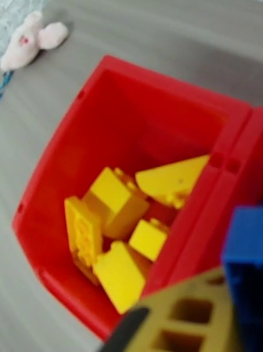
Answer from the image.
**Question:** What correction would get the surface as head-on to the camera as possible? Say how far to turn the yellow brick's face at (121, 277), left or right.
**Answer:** turn it right by 35°

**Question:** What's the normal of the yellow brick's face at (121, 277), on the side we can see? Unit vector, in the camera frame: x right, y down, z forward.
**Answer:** [-0.52, -0.33, -0.79]

